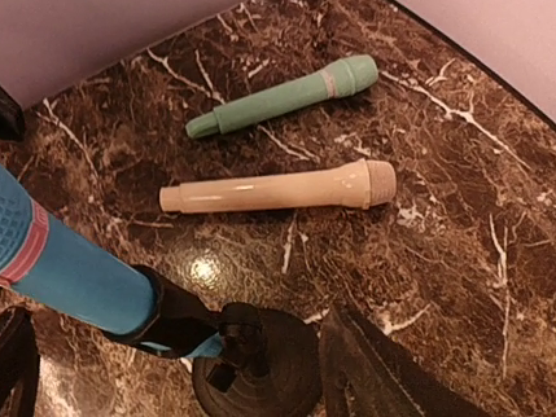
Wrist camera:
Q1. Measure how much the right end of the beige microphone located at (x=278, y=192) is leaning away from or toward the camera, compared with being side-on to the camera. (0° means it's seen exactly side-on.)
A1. toward by 3°

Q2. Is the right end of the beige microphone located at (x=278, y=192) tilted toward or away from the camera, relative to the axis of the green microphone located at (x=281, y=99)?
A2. toward

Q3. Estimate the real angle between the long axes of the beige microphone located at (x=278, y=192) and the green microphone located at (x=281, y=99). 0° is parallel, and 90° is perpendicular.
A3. 17°

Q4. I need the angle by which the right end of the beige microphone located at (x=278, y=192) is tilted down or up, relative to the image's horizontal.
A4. up by 5°

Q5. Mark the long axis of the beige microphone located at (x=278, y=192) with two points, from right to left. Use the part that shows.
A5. (x=395, y=180) and (x=159, y=200)

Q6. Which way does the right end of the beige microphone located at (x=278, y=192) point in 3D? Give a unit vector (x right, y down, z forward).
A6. (1.00, -0.07, -0.05)

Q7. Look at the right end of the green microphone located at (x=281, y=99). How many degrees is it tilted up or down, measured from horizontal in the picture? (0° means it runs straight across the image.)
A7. up by 19°

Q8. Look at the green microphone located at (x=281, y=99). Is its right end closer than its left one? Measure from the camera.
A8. no

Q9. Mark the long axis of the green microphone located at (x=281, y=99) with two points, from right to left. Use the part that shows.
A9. (x=376, y=66) and (x=187, y=132)

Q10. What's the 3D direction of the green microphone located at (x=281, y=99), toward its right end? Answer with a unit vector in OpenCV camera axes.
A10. (0.94, -0.33, 0.09)

